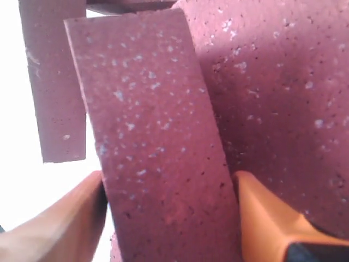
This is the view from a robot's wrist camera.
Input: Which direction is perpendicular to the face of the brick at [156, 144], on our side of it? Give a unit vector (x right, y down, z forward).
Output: x=0.23, y=-0.06, z=-0.97
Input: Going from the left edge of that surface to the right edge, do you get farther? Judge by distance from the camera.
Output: Yes.
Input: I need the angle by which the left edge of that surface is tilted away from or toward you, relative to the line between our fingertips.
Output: 12° toward me.
